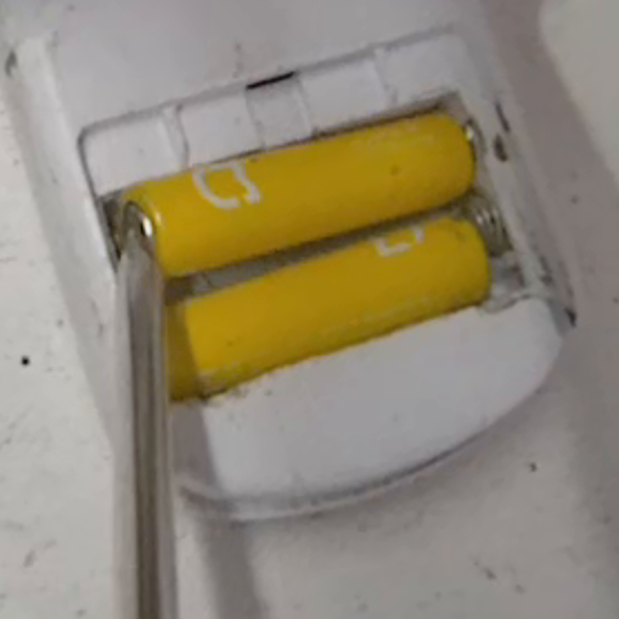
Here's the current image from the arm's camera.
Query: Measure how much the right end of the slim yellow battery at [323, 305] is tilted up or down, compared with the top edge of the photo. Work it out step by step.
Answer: Ends: right [489, 249]; left [162, 360]
Result: up by 19°
